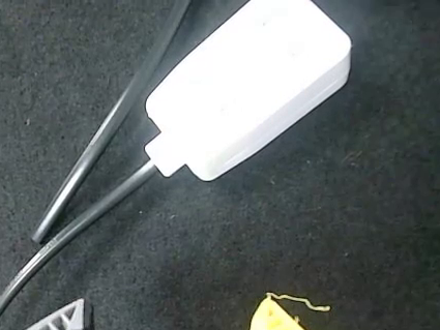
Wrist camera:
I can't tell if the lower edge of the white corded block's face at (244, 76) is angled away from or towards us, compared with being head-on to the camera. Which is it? Towards
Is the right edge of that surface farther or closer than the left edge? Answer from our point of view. Closer
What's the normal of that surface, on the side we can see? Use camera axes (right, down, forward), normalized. x=-0.21, y=-0.26, z=-0.94
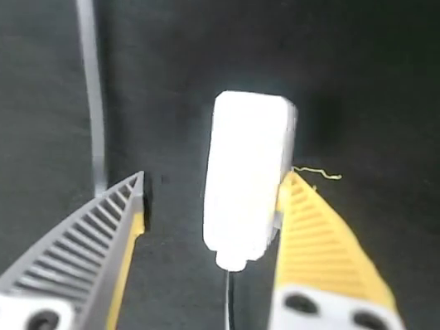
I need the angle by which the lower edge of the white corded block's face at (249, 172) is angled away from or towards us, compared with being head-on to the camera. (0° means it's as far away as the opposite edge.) 14° away
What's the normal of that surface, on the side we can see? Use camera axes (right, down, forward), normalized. x=-0.17, y=0.22, z=-0.96
